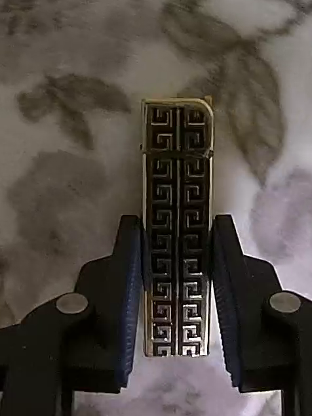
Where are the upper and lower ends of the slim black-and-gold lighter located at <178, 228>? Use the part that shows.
<175, 98> and <181, 356>

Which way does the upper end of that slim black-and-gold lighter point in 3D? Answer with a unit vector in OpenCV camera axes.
x=-0.03, y=-0.98, z=-0.20

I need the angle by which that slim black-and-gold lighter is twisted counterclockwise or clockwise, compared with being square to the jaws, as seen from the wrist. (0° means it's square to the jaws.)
2 degrees counterclockwise

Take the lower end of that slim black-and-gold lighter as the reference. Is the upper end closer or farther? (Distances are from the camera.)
Closer

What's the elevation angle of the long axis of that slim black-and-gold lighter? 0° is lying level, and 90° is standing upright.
3 degrees

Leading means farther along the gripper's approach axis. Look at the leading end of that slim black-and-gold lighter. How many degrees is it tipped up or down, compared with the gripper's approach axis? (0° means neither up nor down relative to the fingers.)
75 degrees up

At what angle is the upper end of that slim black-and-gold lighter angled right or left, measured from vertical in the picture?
1 degree left

